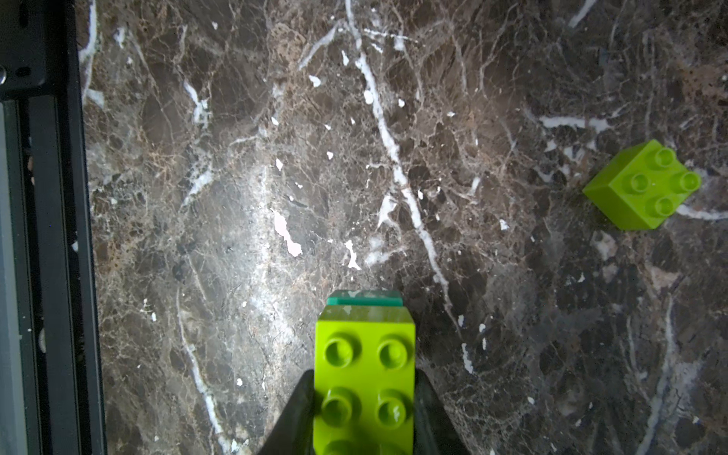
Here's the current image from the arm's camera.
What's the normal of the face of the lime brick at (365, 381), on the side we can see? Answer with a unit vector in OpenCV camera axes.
[-0.02, -0.14, -0.99]
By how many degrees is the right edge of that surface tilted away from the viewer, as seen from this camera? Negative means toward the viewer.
-1
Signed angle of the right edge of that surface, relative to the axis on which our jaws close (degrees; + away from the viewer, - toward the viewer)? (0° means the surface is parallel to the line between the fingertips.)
-2
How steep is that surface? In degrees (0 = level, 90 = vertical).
7°
